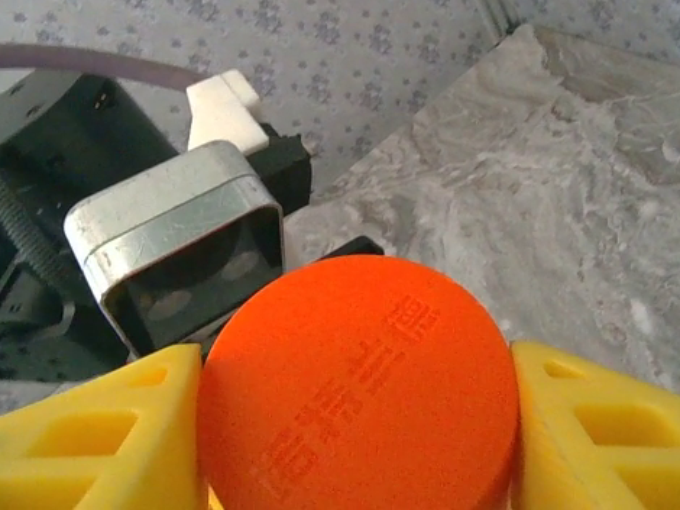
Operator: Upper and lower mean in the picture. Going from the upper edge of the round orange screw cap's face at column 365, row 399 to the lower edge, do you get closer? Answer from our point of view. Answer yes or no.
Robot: Yes
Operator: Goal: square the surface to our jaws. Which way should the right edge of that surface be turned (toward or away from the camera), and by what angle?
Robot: Turn it 2° away from the camera
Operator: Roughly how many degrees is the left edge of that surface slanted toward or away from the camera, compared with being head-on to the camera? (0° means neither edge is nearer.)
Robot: 2° away
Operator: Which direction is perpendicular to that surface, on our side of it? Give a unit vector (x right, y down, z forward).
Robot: x=-0.07, y=-0.56, z=-0.83
